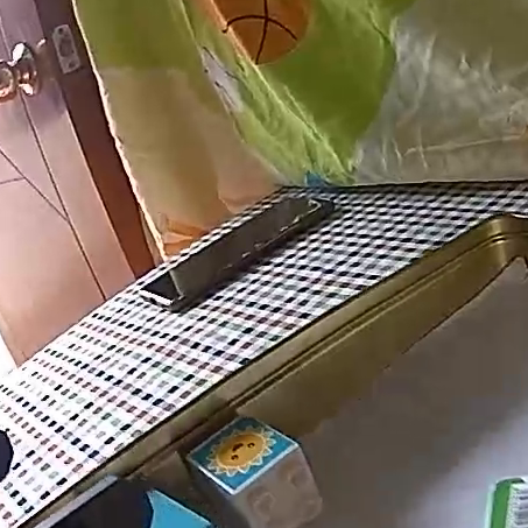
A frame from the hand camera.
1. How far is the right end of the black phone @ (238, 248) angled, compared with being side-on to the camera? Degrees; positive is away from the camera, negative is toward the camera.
23
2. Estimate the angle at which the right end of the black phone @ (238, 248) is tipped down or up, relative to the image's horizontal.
32° up.
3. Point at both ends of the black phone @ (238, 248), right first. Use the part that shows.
(329, 193) and (148, 306)
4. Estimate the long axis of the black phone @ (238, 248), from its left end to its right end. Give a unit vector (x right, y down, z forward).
(0.78, -0.49, 0.40)
